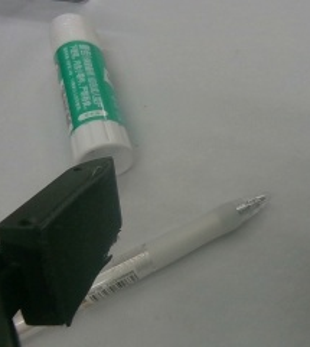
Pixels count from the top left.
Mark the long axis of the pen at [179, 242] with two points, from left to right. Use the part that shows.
[76, 296] and [267, 196]

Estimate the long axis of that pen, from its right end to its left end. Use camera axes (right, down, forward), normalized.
[-0.90, 0.44, 0.03]

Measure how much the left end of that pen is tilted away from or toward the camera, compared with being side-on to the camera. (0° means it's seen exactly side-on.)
away from the camera by 4°

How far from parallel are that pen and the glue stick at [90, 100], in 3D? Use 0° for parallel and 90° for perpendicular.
86°

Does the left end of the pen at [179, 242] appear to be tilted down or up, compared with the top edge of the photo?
down

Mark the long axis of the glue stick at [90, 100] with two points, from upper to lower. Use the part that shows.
[63, 13] and [113, 176]

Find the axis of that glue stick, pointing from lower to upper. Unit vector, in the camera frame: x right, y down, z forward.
[-0.30, -0.82, 0.49]

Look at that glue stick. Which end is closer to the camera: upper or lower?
the lower end

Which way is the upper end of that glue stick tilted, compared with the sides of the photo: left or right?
left

